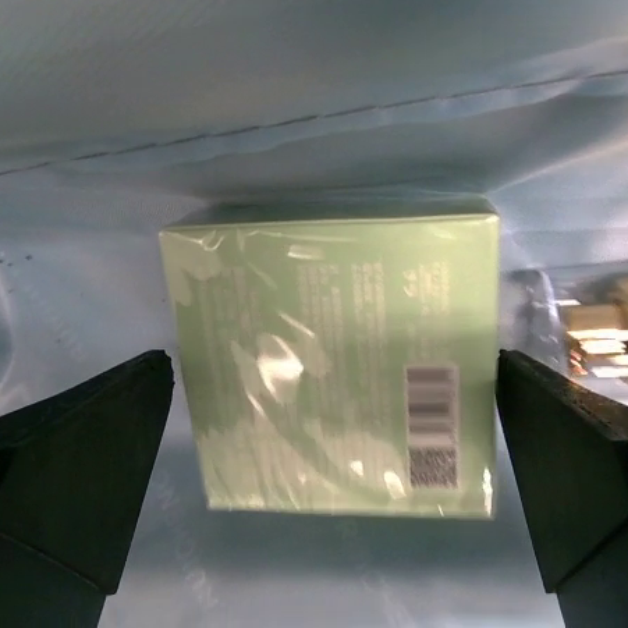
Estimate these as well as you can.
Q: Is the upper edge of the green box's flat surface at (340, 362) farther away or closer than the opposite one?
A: Closer
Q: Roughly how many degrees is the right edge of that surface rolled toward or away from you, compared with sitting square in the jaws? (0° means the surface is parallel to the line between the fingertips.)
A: 7 deg toward
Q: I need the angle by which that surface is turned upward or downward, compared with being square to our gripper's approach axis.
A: 37 deg up
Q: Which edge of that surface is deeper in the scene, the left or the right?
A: Left
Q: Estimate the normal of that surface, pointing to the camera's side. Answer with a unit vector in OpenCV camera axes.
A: (-0.18, 0.26, -0.95)
